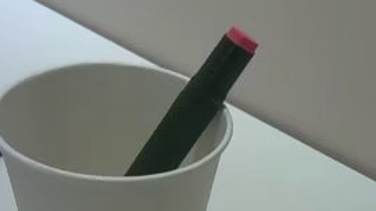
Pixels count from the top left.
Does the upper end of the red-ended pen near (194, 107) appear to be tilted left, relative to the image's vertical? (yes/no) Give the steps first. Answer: Ends: upper (245, 33); lower (143, 184)
Result: No.
